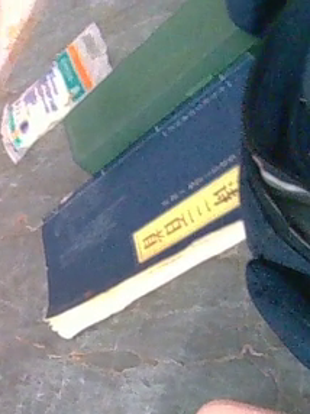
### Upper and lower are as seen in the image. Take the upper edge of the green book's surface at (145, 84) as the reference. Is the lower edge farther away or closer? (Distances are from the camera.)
Closer.

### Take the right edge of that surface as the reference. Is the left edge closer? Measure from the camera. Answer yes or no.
No.

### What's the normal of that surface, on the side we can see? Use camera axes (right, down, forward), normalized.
[-0.59, -0.44, -0.68]

